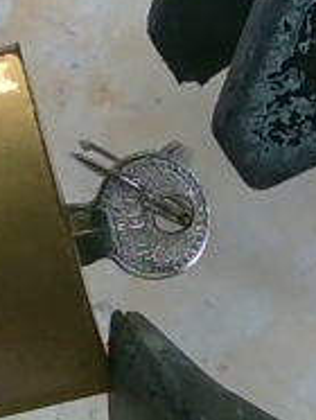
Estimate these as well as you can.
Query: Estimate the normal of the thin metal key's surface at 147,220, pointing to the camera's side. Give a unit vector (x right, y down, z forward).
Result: x=0.16, y=0.18, z=-0.97
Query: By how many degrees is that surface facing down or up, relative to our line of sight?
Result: down by 11°
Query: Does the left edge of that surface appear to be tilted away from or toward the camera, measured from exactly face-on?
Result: toward the camera
